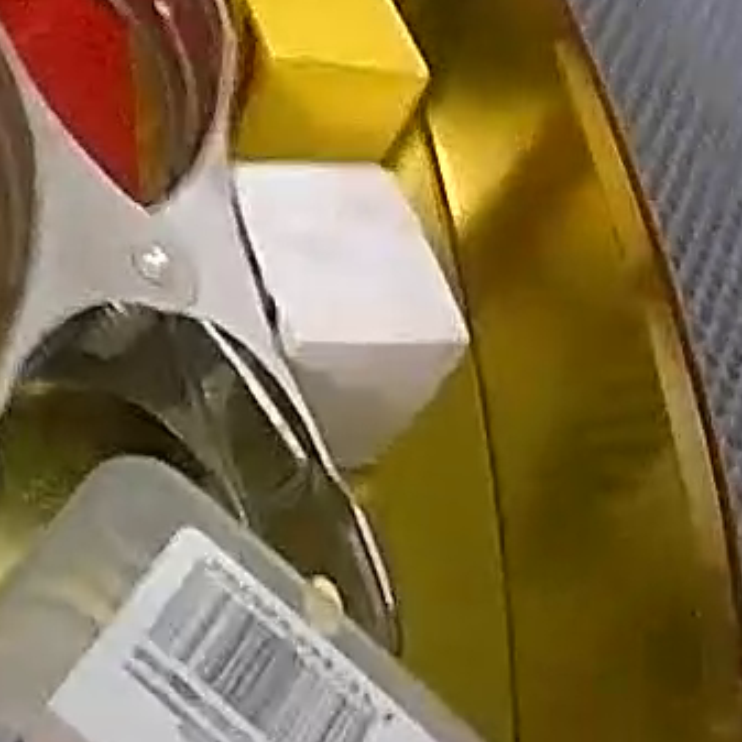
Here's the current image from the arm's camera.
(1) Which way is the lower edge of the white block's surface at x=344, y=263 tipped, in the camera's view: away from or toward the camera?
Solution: Toward
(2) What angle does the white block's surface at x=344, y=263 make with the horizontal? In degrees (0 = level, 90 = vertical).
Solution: 5°
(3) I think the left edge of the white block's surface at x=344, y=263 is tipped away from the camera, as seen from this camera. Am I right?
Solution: No
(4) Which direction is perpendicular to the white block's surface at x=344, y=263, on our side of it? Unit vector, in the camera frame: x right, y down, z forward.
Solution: x=0.52, y=-0.51, z=-0.69
